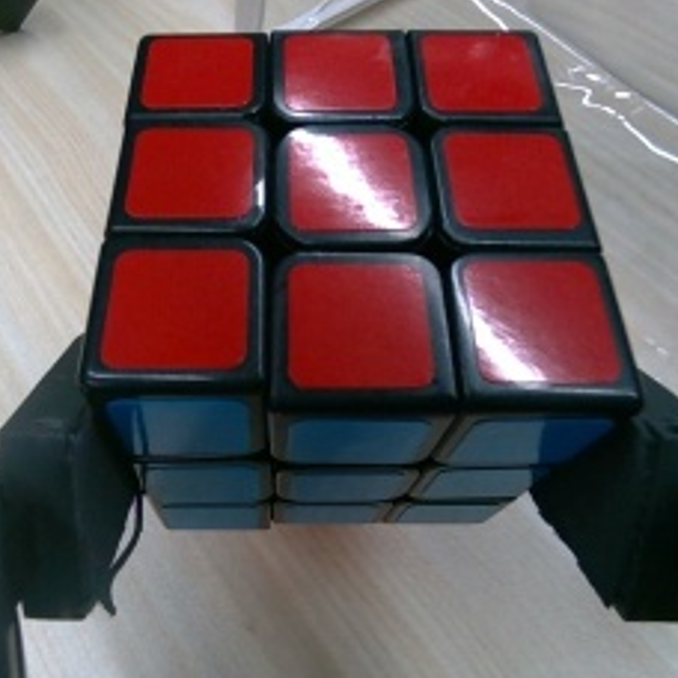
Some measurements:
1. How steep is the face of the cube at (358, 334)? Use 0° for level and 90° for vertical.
6°.
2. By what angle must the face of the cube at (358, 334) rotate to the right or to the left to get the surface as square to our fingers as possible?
0°.
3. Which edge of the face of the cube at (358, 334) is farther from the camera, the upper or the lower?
The upper edge.
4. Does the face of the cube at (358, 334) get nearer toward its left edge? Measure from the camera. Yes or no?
Yes.
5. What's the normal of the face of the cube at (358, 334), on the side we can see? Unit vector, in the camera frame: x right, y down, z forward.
x=0.10, y=-0.43, z=-0.90
